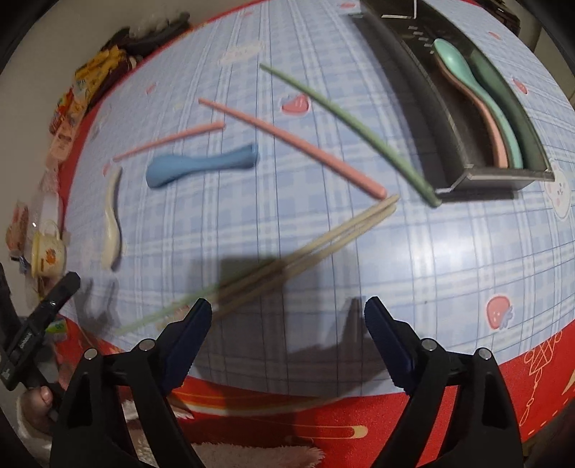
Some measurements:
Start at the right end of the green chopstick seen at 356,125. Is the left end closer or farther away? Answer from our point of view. Farther away.
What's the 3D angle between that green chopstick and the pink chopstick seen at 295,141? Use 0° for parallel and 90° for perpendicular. 13 degrees.
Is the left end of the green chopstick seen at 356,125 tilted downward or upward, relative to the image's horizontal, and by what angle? 38 degrees upward.
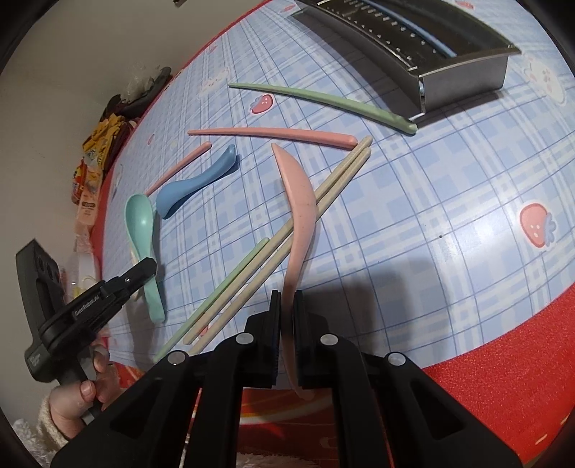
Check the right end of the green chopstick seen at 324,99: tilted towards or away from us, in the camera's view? Towards us.
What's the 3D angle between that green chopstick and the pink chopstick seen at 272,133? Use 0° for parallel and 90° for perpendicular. 13 degrees.
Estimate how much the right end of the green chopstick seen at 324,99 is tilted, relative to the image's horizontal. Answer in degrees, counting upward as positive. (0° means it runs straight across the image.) -14
